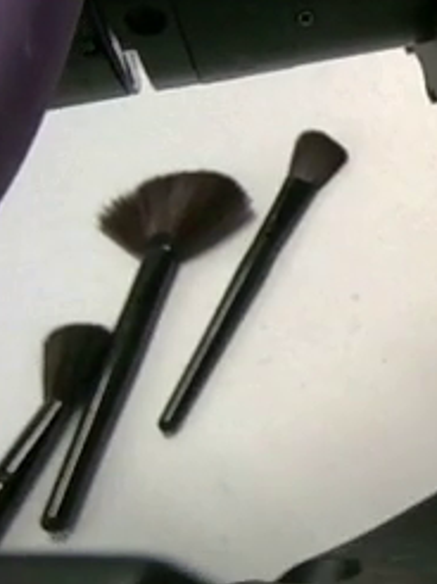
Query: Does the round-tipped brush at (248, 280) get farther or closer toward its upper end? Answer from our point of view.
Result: Farther
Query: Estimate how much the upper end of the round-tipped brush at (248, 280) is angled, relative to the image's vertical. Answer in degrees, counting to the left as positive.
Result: -29
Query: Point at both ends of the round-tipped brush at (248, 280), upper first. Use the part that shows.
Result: (329, 136) and (163, 432)
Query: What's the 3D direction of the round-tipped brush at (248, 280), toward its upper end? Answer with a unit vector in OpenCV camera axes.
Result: [0.43, -0.83, 0.36]
